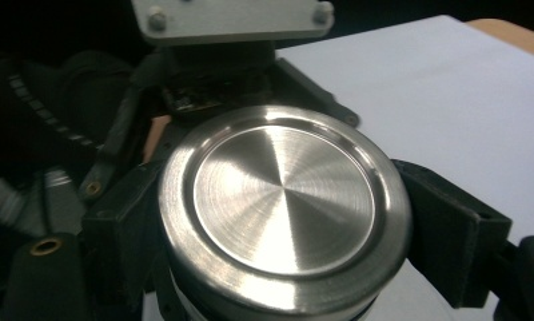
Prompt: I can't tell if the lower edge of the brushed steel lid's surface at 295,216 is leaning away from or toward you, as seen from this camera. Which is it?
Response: toward

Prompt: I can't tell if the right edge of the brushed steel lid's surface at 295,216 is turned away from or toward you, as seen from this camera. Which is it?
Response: away

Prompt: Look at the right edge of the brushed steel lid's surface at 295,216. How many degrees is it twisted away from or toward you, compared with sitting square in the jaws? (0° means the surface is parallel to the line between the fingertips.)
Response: 3 degrees away

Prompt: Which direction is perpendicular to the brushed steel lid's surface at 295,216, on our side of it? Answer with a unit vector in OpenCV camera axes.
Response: [0.11, -0.62, -0.78]

